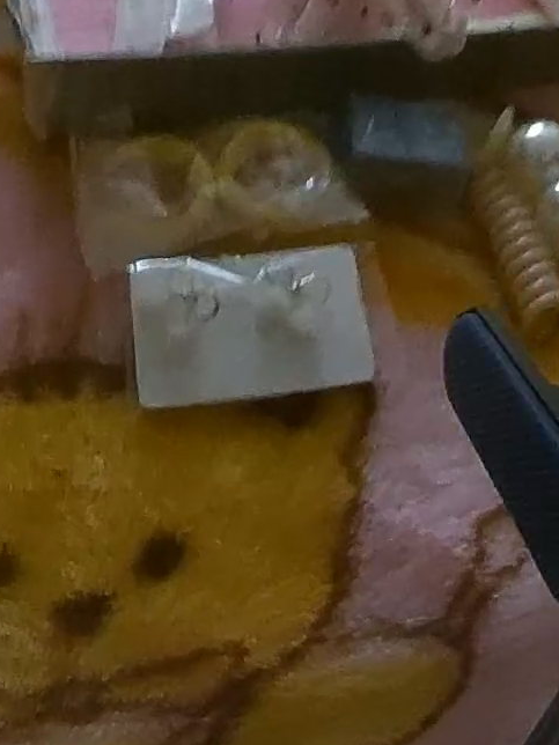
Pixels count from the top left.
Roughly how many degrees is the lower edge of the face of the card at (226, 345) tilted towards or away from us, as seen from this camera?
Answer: towards us by 7°
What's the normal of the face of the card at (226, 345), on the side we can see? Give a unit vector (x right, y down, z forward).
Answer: (0.13, -0.08, -0.99)
